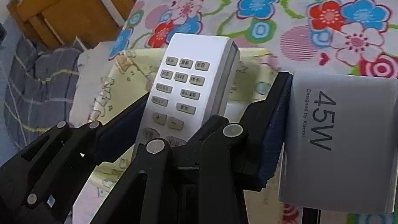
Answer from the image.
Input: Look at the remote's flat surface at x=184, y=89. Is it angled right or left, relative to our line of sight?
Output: left
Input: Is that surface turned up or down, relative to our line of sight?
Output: up
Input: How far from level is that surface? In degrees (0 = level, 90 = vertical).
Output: 9 degrees
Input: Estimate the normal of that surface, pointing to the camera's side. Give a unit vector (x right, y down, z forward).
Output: [-0.52, -0.31, -0.80]
